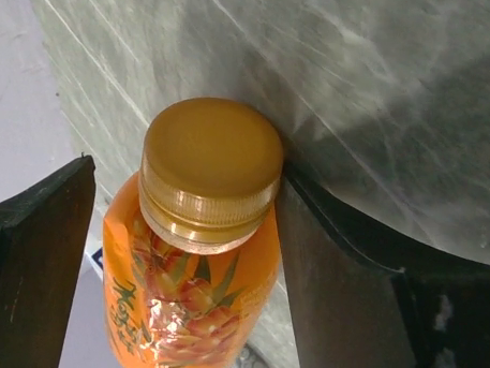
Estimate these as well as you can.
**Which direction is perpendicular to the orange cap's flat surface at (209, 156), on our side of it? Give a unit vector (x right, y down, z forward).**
x=0.14, y=-0.47, z=-0.87

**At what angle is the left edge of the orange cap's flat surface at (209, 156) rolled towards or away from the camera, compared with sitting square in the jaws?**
4 degrees towards

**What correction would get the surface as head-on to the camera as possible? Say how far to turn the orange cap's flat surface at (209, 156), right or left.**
turn it 5 degrees left

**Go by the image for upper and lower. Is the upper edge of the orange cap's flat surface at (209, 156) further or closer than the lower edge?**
further

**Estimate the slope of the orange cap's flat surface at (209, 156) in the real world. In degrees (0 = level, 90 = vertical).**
87 degrees

